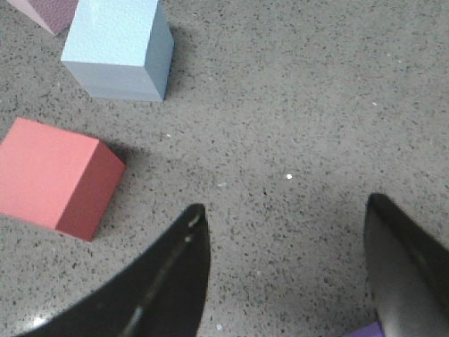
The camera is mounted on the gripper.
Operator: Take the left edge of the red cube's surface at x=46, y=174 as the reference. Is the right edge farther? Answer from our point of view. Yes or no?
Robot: no
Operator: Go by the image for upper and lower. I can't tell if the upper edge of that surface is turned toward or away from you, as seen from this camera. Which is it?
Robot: away
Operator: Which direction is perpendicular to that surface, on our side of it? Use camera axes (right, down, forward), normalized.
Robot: (-0.09, -0.28, -0.96)
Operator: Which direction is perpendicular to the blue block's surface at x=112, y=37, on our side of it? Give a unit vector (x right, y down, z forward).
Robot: (-0.09, -0.28, -0.96)
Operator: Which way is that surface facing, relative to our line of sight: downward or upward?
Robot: up
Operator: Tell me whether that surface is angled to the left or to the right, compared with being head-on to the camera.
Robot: left
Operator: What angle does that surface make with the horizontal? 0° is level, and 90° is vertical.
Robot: 0 deg
